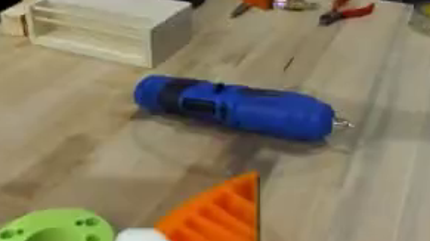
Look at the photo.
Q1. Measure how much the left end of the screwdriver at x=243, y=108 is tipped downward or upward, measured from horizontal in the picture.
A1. Upward by 11°.

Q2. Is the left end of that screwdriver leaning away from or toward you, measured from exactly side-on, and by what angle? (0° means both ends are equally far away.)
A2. Away from me by 19°.

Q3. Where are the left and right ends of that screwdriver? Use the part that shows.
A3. x=135, y=88 and x=350, y=128

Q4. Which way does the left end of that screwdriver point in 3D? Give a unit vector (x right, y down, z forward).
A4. [-0.92, -0.18, 0.36]

